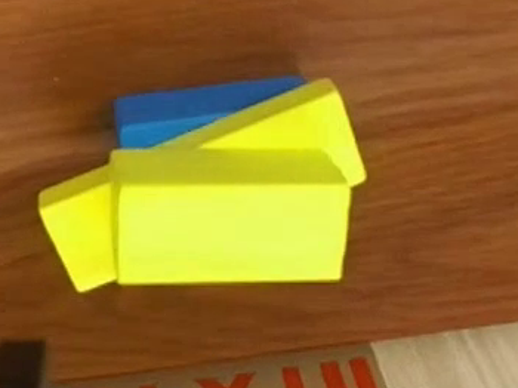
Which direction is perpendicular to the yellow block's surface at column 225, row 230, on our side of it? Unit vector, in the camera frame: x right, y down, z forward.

(0.03, 0.41, -0.91)

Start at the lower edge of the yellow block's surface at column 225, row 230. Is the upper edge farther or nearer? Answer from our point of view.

Nearer.

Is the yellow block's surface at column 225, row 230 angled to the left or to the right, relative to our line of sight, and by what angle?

0 degrees.

